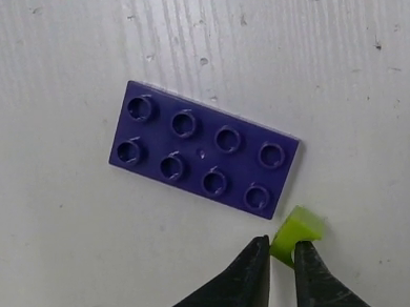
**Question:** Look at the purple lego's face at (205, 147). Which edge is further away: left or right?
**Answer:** The left edge.

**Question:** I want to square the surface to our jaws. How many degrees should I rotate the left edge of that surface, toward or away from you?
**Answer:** 0 degrees.

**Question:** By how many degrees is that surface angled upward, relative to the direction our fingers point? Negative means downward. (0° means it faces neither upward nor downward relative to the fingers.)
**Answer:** 36

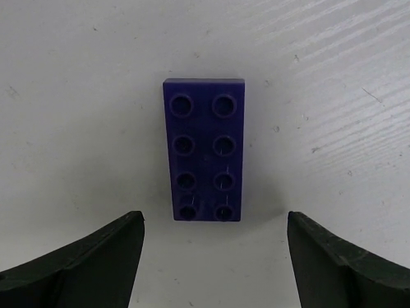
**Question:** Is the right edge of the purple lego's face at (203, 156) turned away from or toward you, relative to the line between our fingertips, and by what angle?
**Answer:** Toward me by 1 degree.

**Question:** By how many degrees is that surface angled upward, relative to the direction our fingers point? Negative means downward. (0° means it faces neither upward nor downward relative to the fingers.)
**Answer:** 23

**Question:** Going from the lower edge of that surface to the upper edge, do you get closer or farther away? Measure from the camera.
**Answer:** Closer.

